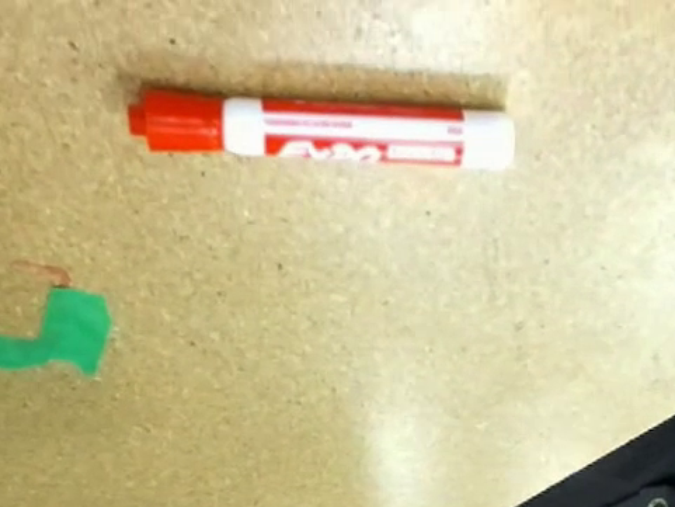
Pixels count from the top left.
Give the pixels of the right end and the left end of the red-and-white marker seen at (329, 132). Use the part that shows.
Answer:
(514, 143) and (129, 120)
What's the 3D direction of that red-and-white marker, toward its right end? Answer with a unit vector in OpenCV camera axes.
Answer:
[1.00, 0.00, 0.05]
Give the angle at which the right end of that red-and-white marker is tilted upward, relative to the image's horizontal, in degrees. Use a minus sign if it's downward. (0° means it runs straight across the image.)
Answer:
-3
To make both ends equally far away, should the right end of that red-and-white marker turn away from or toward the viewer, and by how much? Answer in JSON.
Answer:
{"turn": "toward", "degrees": 3}
